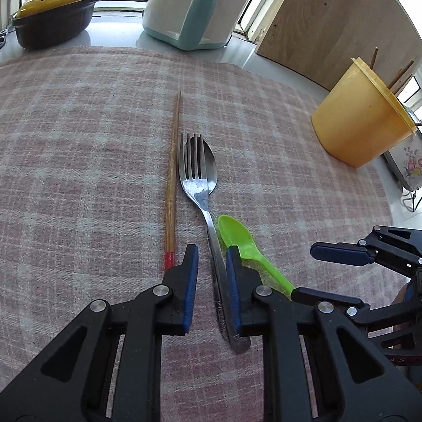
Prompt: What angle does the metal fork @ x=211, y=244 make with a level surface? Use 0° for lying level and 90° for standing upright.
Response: 2°

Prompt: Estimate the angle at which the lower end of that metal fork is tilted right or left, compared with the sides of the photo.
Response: right by 13°

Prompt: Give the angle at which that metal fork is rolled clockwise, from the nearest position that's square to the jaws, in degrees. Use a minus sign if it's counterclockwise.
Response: -15

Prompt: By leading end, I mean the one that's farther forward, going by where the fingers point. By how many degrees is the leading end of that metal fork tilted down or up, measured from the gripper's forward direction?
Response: up by 56°

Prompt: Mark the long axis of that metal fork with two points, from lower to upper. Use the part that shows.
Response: x=238, y=354 and x=186, y=132

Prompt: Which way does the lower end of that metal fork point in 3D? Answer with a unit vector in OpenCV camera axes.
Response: (0.22, 0.94, -0.25)

